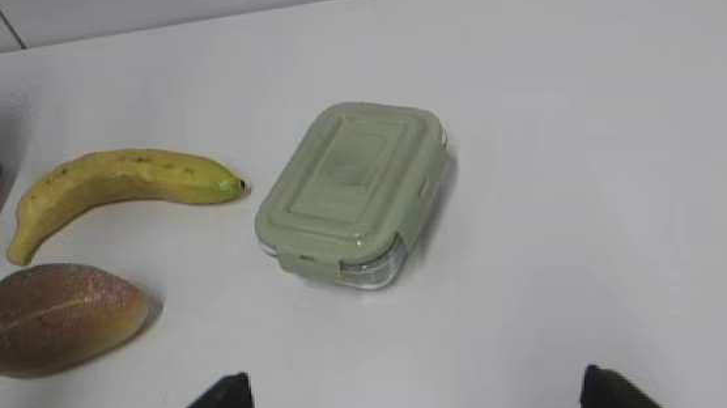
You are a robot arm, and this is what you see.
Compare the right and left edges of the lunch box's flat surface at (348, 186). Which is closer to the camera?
the right edge
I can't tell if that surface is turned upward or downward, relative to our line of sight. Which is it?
upward
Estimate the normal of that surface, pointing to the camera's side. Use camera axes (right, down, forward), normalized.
x=-0.22, y=-0.66, z=-0.72
